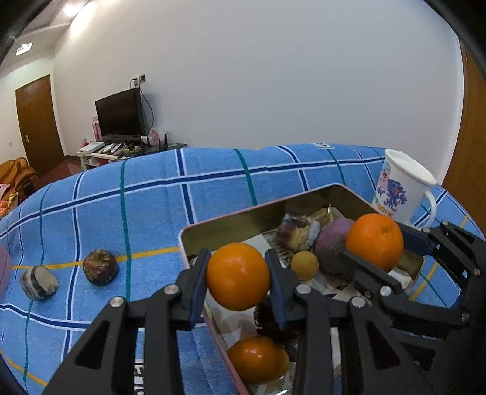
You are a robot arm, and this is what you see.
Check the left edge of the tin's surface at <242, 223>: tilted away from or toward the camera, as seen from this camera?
Toward.

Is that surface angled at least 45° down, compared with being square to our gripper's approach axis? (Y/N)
N

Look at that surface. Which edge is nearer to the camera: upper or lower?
Upper.

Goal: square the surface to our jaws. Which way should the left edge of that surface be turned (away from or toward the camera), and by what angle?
Turn it 25° away from the camera.

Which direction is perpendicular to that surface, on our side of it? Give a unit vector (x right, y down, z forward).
[0.45, 0.59, -0.67]

